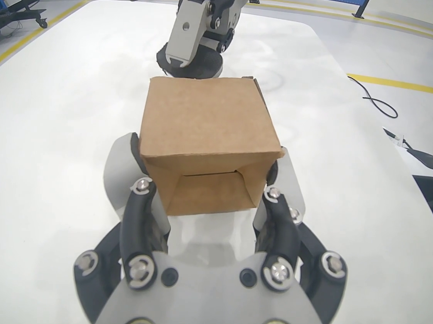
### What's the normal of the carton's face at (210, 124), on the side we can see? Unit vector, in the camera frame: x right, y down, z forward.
x=0.04, y=-0.58, z=-0.82

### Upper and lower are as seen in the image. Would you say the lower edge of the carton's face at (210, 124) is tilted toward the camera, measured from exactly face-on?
Yes

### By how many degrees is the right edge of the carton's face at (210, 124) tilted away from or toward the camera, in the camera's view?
Away by 1 deg

